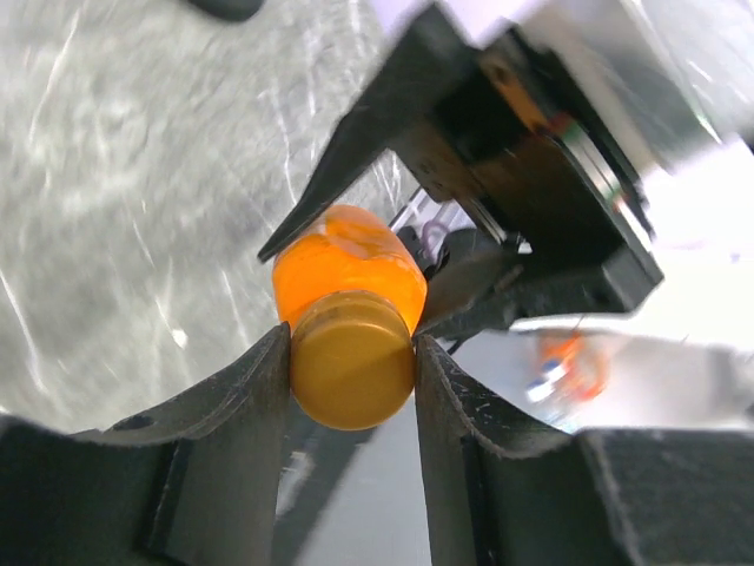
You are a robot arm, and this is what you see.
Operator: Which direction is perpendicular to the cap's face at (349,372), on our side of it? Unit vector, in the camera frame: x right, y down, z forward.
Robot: [0.07, 0.26, -0.96]
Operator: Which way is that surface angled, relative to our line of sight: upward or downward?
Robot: Downward
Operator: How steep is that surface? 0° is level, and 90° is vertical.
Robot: 52 degrees
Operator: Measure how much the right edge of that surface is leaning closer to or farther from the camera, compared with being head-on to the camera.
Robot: 1 degree farther from the camera
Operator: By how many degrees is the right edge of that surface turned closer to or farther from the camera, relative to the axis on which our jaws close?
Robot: 4 degrees farther from the camera
